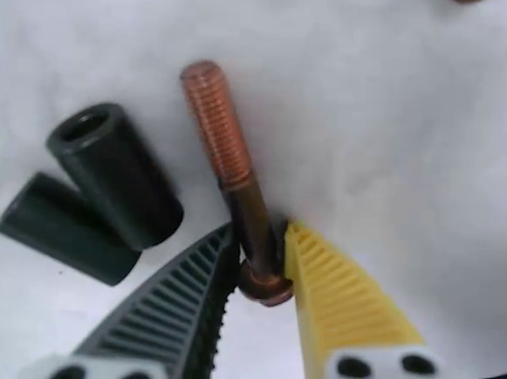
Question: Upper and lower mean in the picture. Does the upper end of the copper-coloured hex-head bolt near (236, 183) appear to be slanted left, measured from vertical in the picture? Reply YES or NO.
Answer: YES

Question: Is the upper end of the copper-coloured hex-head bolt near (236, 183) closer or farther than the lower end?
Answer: Closer

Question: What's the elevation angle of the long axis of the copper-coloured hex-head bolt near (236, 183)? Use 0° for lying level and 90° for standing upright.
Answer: 5°

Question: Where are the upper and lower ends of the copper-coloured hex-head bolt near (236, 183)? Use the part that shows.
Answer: (198, 61) and (274, 305)

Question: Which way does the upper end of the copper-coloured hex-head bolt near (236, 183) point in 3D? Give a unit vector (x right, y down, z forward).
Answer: [-0.23, -0.80, -0.56]

